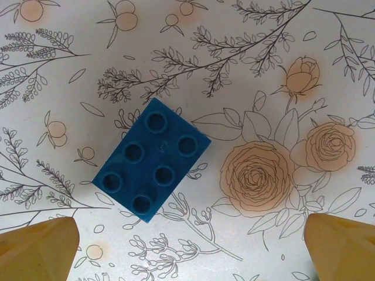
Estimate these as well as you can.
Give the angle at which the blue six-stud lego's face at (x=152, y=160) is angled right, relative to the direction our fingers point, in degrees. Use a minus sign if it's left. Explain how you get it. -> Normal (right, down, forward): (-0.01, 0.08, -1.00)
Fingers: (0.00, -0.42, 0.91)
Result: 0
